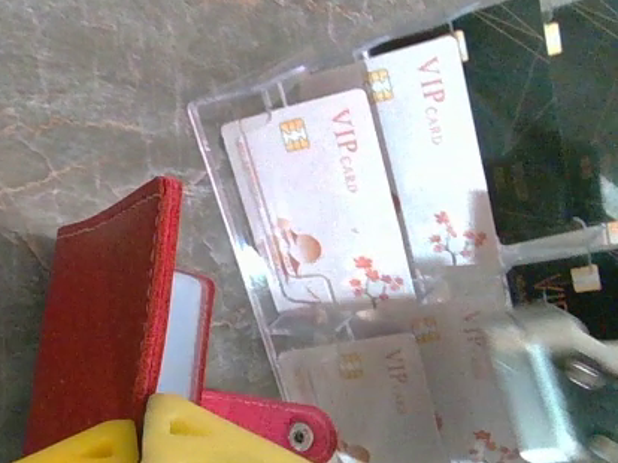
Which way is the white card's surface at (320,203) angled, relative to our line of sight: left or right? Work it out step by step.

Normal (right, down, forward): (-0.18, 0.41, -0.90)
Result: left

